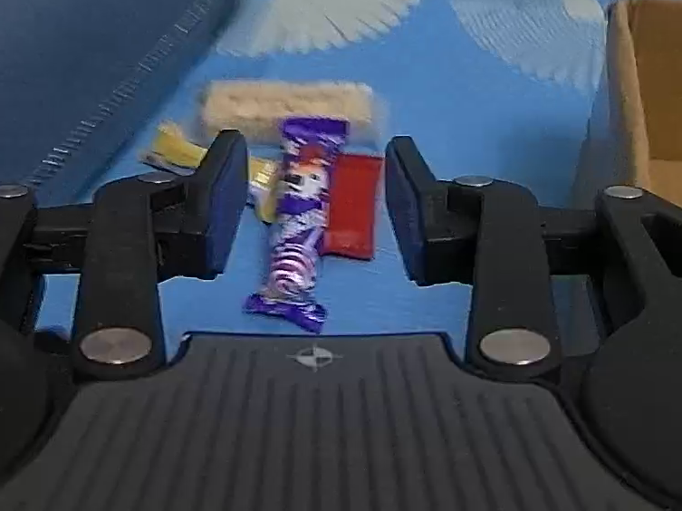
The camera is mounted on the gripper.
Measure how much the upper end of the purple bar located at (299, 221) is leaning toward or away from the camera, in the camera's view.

24 degrees away from the camera.

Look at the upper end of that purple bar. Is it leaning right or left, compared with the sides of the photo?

Right.

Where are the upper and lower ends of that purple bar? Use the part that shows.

(317, 114) and (280, 326)

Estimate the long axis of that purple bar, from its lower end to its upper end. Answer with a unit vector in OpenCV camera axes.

x=0.12, y=-0.92, z=0.36

